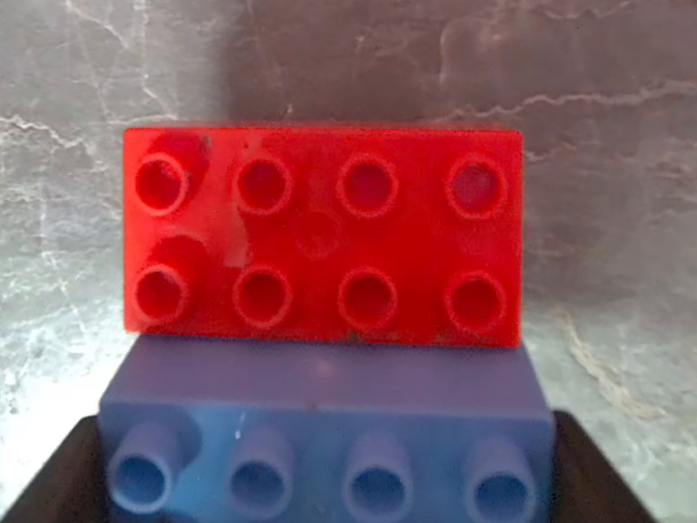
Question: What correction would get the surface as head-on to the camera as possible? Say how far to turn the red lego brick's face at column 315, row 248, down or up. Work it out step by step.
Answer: Normal (right, down, forward): x=-0.08, y=0.28, z=-0.96
Result: Turn it up by 15°

